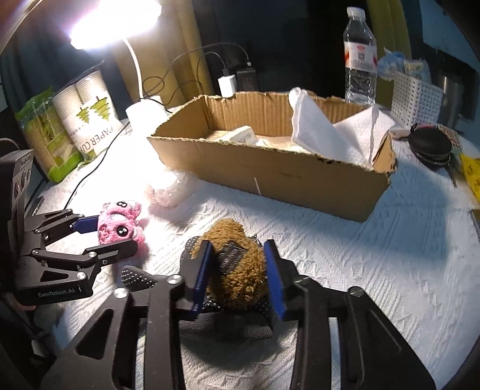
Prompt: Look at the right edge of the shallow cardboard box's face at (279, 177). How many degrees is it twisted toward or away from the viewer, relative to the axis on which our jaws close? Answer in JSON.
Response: {"direction": "toward", "degrees": 25}

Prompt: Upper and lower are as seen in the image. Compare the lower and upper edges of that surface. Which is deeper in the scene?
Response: Lower

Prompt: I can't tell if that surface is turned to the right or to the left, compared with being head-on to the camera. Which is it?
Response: Left

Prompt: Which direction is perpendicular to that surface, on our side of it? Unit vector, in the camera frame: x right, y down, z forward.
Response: [-0.43, 0.80, -0.43]

